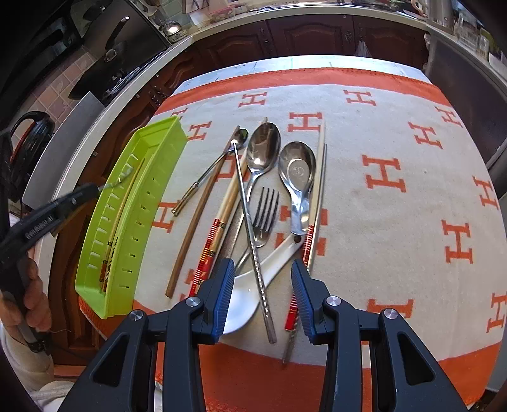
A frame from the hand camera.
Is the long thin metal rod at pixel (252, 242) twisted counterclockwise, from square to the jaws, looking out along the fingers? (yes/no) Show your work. Ends: upper (233, 141); lower (273, 343)
Axis, lower to upper (right, down, forward): x=-0.18, y=-0.84, z=0.51
Fingers: x=0.04, y=-0.20, z=0.98
Result: yes
